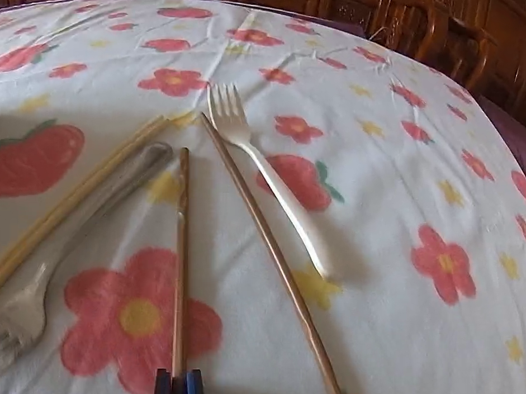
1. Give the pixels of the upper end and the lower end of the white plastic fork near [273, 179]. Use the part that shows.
[203, 89] and [334, 275]
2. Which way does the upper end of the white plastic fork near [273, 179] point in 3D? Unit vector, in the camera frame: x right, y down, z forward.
x=-0.42, y=-0.67, z=0.61
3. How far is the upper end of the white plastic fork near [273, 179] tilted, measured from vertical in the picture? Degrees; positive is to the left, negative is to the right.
35
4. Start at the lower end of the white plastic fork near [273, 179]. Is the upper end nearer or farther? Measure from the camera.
Farther.
